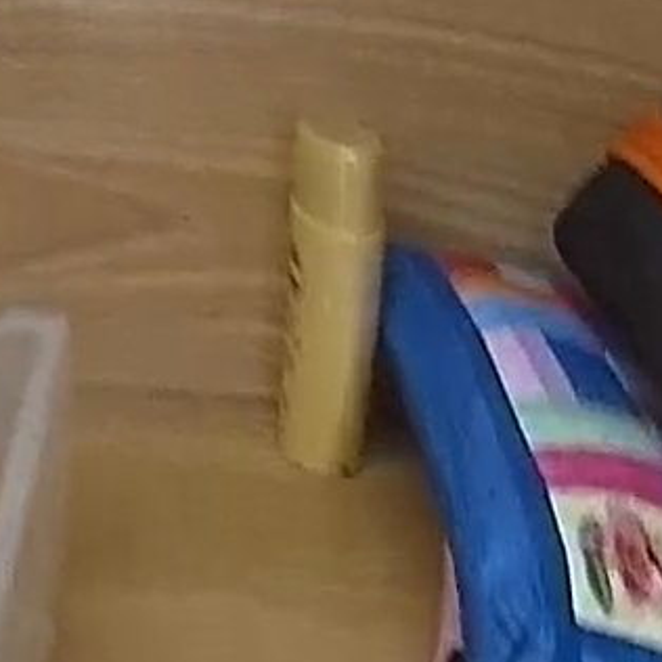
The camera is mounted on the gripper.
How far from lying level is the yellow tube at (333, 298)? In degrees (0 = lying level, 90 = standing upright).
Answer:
89°
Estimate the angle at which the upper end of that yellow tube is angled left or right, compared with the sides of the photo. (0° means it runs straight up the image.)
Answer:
right by 4°
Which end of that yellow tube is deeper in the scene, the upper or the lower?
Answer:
lower
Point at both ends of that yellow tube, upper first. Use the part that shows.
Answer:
(340, 122) and (316, 474)
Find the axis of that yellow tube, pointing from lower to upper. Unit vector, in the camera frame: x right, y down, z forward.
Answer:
x=0.12, y=-0.91, z=-0.40
